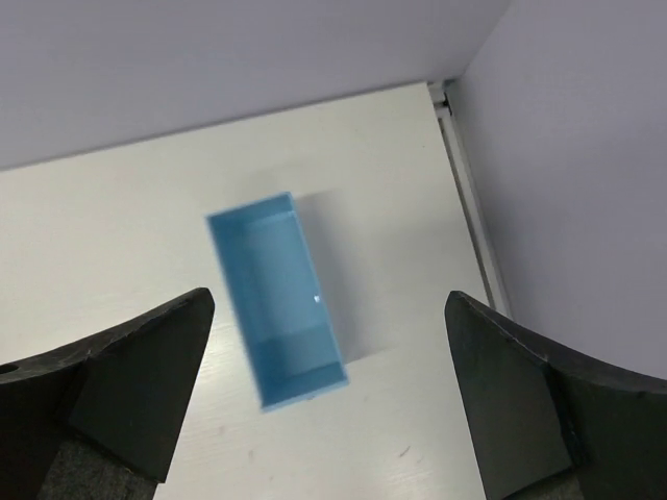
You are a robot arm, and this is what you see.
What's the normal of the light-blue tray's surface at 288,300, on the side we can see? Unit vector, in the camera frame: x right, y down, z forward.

[0.06, -0.08, -0.99]

